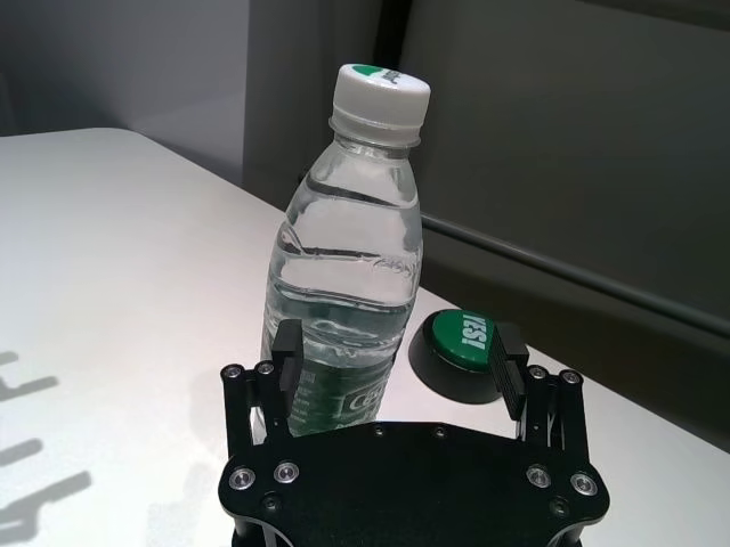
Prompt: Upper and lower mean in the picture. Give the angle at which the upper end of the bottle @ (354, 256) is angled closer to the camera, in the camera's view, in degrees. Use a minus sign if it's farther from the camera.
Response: 24

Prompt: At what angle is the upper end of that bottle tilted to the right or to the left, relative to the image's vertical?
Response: Right by 7°.

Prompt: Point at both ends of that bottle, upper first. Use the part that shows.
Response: (378, 66) and (331, 439)

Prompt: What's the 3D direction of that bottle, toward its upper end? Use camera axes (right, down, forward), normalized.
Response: (0.12, -0.92, -0.37)

